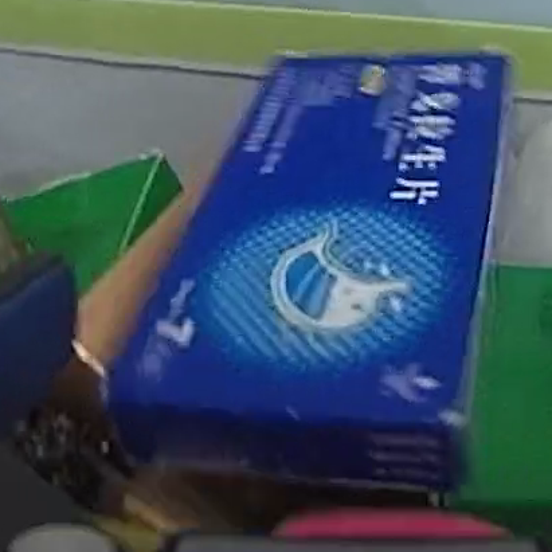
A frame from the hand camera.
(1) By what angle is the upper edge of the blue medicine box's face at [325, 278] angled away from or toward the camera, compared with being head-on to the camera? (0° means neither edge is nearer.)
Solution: 44° away
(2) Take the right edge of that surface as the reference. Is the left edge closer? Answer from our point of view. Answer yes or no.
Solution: no
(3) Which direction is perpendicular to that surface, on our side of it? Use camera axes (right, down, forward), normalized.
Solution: (-0.18, -0.69, -0.70)
